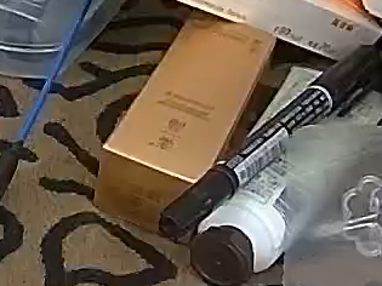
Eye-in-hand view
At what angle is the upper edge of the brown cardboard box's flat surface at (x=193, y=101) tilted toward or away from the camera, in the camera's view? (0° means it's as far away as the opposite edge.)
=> 52 degrees away.
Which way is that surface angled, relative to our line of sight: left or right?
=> Right.
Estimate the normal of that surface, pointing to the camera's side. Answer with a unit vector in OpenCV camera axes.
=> x=0.16, y=-0.75, z=-0.64
